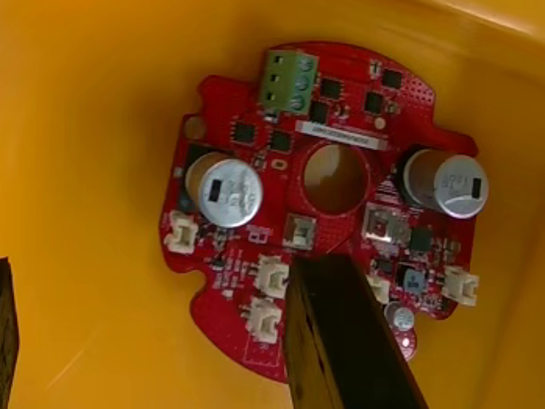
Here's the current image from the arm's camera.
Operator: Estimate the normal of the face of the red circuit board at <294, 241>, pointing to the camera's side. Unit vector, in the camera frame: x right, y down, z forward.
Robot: [0.36, 0.20, -0.91]
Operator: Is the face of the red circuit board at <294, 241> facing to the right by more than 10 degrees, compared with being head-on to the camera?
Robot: Yep
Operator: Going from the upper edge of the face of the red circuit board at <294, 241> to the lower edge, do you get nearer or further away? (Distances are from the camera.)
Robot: Further away
